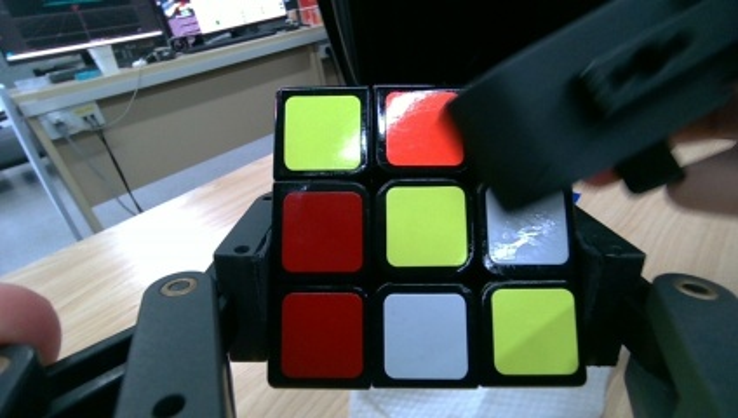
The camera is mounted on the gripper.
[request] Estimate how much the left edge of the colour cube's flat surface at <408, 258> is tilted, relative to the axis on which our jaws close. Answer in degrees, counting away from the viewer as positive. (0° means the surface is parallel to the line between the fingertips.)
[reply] 3
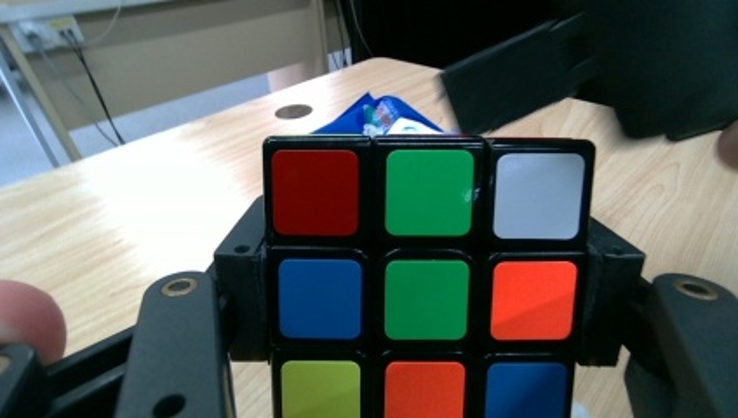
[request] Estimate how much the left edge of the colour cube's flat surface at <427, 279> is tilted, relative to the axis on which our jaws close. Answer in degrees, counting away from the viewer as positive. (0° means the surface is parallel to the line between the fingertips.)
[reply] 2
